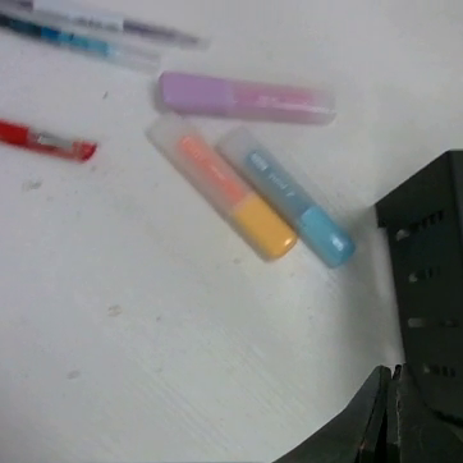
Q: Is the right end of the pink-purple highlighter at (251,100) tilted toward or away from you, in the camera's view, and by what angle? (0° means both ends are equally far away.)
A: Away by 8 degrees
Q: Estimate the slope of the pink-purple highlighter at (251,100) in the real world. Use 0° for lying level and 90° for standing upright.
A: 2 degrees
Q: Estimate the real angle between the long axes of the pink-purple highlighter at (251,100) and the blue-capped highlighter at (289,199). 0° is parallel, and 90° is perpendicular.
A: 50 degrees
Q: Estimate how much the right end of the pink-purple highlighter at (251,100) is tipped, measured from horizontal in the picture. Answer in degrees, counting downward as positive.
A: 6
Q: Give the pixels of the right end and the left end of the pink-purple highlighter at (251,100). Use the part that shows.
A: (334,108) and (159,91)
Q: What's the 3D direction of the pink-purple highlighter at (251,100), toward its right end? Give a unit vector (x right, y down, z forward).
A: [1.00, -0.02, 0.09]
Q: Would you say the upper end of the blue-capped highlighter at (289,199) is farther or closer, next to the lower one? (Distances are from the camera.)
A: Farther
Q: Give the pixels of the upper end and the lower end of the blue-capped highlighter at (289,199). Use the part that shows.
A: (227,133) and (347,259)
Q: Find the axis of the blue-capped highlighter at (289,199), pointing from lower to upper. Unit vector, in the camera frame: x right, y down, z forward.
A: [-0.68, -0.71, 0.17]
